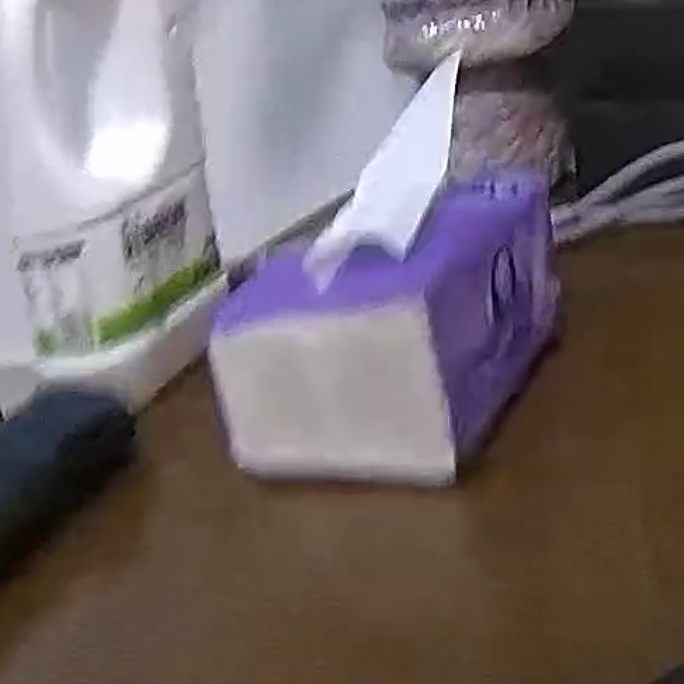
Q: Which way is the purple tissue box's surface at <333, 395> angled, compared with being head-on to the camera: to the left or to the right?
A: left
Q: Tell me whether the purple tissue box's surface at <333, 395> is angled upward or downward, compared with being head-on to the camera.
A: down
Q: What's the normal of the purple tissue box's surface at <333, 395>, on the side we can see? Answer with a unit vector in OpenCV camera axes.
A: x=-0.46, y=0.40, z=-0.79
